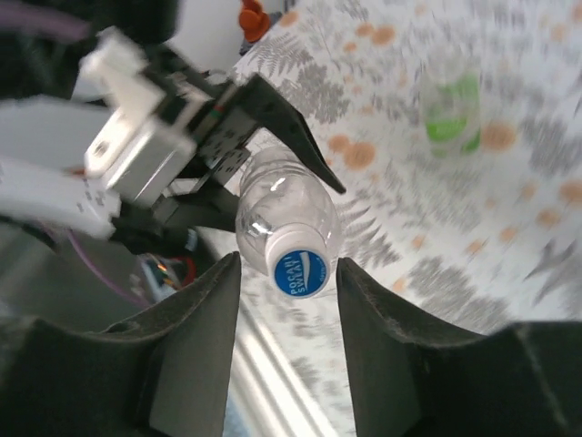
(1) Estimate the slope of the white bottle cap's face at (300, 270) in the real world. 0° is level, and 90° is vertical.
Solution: 50 deg
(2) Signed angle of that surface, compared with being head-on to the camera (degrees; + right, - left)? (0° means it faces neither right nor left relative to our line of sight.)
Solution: 7
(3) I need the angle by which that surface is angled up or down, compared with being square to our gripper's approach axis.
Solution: 33 deg up
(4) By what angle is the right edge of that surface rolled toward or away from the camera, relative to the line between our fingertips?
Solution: 6 deg away
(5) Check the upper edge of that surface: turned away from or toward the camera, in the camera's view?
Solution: Toward
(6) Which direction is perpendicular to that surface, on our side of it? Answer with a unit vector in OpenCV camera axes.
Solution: x=0.09, y=0.29, z=-0.95
